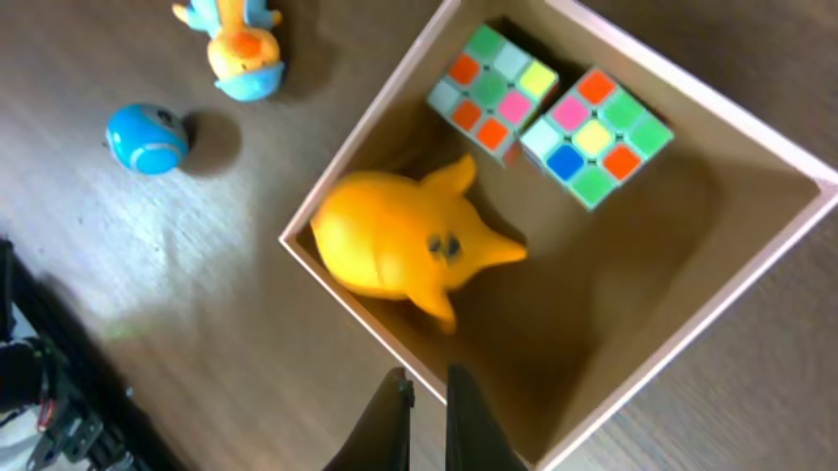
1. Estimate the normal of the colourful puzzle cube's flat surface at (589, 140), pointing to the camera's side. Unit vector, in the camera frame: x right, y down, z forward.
(-0.29, 0.03, -0.96)
